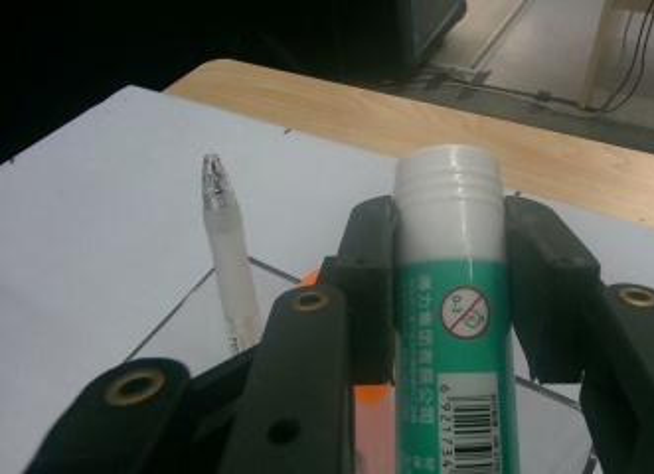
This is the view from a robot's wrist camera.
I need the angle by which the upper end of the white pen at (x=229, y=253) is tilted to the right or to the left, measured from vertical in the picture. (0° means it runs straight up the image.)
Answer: 11 degrees to the left
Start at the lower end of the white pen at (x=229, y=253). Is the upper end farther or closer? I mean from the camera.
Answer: closer
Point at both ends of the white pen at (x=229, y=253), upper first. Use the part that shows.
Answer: (x=210, y=154) and (x=248, y=350)
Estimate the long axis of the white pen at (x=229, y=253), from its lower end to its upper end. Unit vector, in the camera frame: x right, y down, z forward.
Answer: x=-0.07, y=-0.91, z=-0.40
